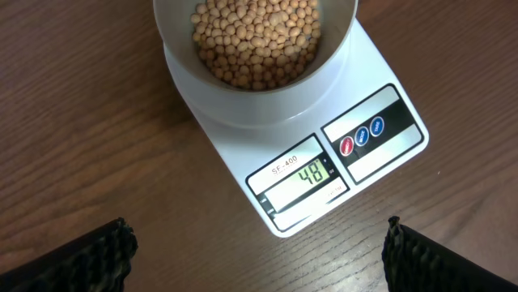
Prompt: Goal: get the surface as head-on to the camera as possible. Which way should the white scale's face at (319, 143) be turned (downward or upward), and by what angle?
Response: Turn it up by 3°

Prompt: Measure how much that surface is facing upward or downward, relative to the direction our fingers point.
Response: Up by 23°

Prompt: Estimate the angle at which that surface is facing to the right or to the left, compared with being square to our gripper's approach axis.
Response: Right by 1°

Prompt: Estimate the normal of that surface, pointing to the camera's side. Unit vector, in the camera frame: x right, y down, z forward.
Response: (0.00, 0.06, -1.00)

